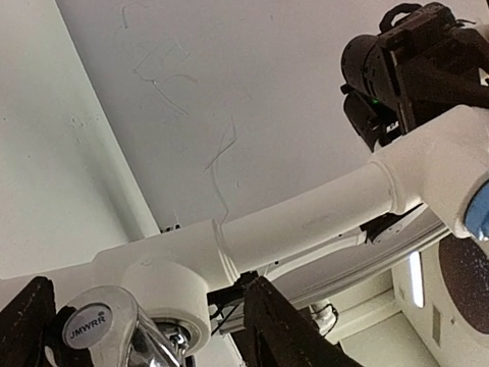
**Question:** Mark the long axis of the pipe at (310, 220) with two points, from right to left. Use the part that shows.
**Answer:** (389, 182) and (228, 252)

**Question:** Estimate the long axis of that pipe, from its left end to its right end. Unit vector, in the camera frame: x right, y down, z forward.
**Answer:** [0.93, -0.35, 0.05]

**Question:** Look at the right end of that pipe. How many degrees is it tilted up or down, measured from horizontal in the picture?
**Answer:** 23 deg up

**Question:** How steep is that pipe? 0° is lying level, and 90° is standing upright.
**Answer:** 86 deg

